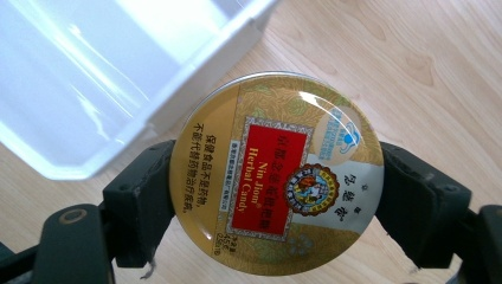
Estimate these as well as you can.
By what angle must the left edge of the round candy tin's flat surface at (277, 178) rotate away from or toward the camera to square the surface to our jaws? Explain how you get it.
Normal (right, down, forward): [-0.01, 0.20, -0.98]
Line between the fingertips: [1.00, 0.01, 0.01]
Result: turn it 1° toward the camera
